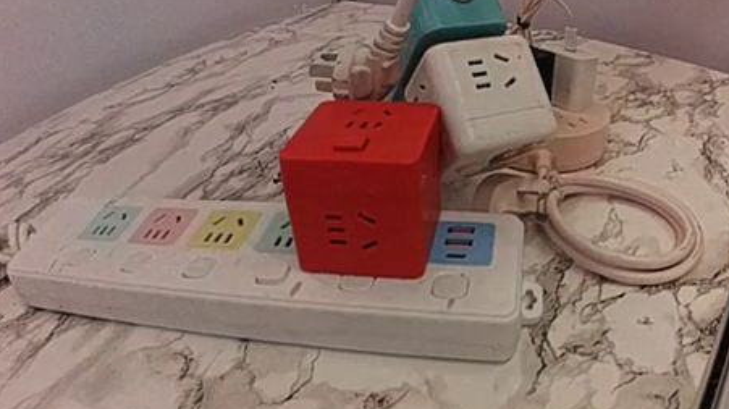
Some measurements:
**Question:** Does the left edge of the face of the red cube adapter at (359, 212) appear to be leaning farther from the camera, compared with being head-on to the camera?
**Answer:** Yes

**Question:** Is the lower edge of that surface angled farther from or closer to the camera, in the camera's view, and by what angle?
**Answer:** 35° farther

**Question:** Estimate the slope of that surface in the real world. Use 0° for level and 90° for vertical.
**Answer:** 90°

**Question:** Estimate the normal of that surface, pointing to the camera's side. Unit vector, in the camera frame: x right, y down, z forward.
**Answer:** x=-0.25, y=0.54, z=-0.81

